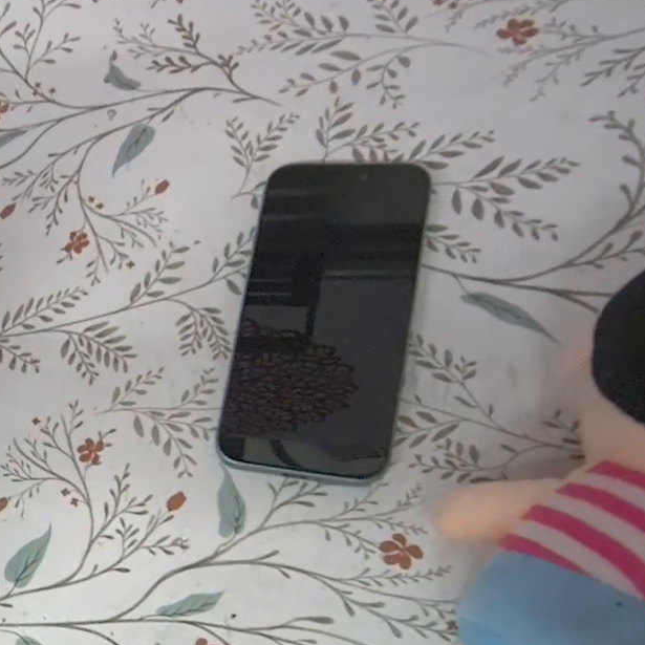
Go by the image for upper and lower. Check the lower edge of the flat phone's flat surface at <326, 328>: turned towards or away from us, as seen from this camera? Towards.
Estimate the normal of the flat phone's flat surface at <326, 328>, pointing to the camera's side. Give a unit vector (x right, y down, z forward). x=0.11, y=-0.48, z=-0.87
